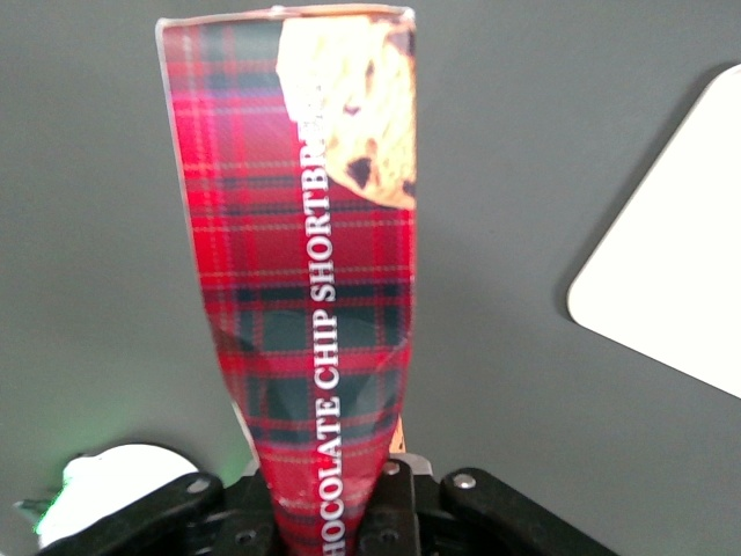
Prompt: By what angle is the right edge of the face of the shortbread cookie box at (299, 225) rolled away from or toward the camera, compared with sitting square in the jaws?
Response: 3 degrees away.

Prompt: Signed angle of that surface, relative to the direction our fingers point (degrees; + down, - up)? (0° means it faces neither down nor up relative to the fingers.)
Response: 5

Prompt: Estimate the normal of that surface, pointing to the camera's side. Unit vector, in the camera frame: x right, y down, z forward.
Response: x=0.05, y=0.23, z=-0.97

